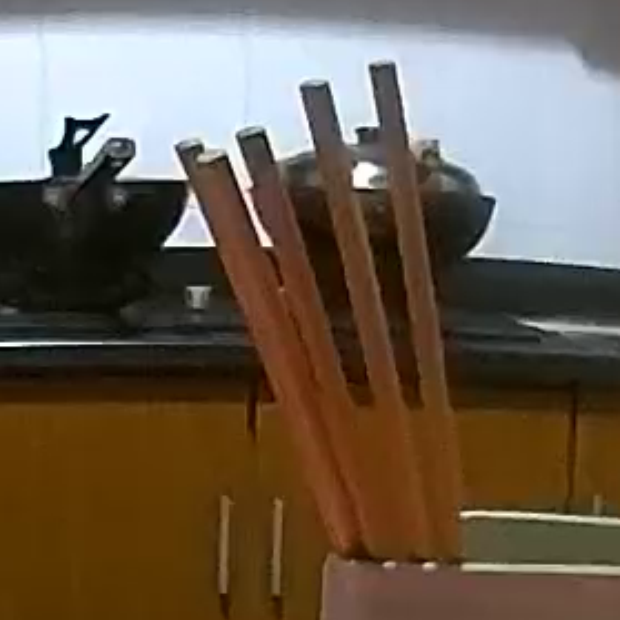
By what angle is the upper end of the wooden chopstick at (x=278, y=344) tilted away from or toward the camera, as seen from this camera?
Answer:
22 deg toward
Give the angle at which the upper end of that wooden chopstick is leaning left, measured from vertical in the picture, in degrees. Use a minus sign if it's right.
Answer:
21
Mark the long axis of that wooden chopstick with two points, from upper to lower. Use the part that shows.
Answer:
(x=196, y=139) and (x=354, y=553)
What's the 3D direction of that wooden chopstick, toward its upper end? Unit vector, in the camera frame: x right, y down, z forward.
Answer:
[-0.31, -0.88, -0.36]
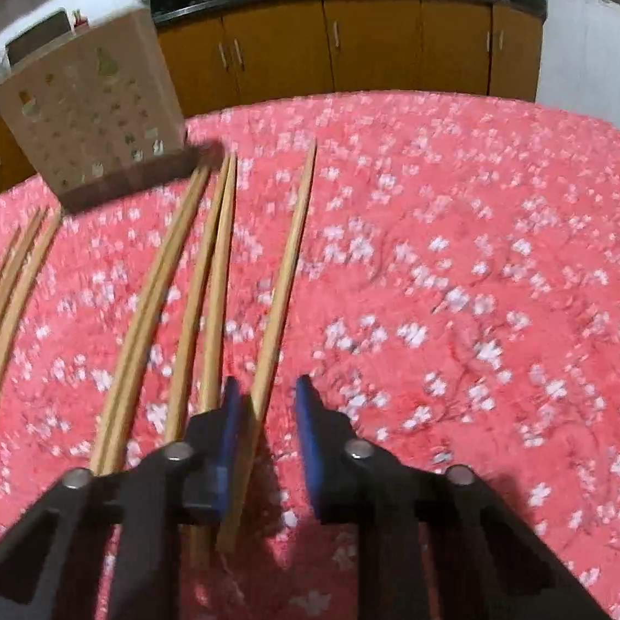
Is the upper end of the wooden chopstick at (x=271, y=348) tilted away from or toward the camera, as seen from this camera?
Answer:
away
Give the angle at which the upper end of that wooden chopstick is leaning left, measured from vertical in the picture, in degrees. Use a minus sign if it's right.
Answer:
-12
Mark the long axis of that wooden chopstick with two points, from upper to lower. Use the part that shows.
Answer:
(x=314, y=142) and (x=224, y=552)
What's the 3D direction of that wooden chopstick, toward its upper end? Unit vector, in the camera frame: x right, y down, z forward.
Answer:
[0.12, -0.81, 0.57]
